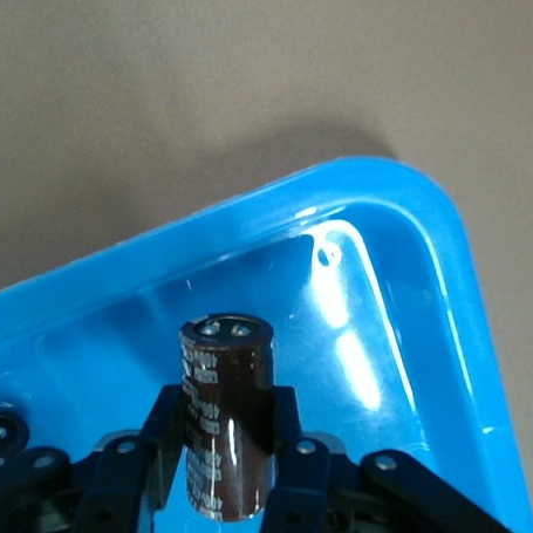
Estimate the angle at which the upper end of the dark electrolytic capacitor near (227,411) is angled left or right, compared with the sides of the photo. Left by 2 deg.
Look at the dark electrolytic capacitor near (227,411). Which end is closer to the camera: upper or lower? The upper end.
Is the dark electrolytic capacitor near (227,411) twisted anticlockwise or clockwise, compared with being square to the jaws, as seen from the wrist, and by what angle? 0 deg.
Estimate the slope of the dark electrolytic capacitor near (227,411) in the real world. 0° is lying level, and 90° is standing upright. 7 deg.
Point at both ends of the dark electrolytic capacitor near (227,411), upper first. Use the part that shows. (223,314) and (230,521)
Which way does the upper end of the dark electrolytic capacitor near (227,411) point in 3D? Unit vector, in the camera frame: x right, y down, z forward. [-0.02, -0.98, -0.19]
